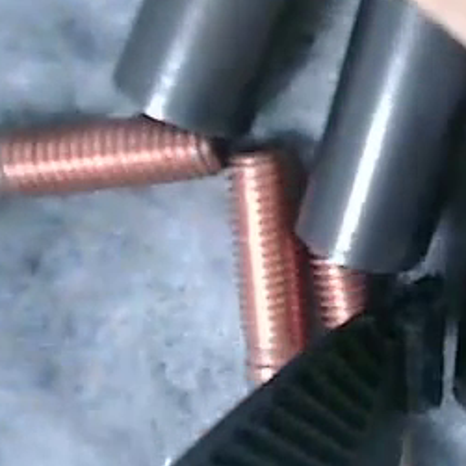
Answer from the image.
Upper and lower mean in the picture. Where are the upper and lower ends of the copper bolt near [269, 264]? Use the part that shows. [260, 151] and [278, 380]
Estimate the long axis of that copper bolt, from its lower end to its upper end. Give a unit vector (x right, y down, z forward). (-0.09, -0.98, -0.17)
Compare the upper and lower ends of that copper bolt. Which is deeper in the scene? the lower end
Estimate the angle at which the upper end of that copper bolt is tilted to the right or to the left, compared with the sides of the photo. to the left by 4°
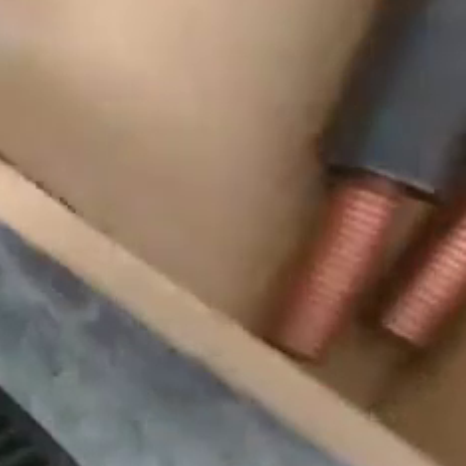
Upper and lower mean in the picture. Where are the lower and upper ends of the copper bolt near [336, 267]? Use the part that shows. [296, 355] and [377, 177]
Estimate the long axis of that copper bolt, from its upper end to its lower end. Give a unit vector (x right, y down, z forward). (-0.39, 0.91, -0.14)
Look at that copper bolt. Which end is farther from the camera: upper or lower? the upper end
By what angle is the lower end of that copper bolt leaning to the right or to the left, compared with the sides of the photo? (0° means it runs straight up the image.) to the left by 25°
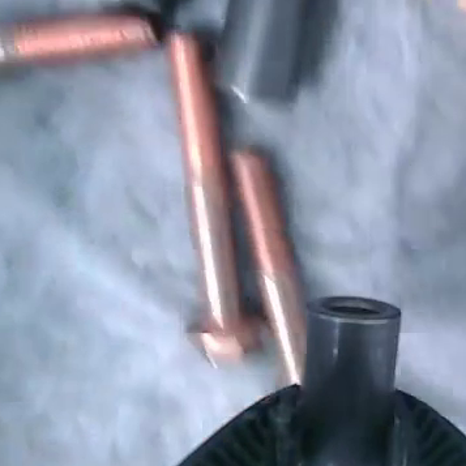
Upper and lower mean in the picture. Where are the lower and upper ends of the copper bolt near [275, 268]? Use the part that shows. [300, 382] and [248, 148]
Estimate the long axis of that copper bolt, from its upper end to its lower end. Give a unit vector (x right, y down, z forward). (0.21, 0.97, 0.14)
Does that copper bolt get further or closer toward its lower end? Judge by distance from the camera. further
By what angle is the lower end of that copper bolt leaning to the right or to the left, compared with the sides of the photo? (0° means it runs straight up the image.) to the right by 13°
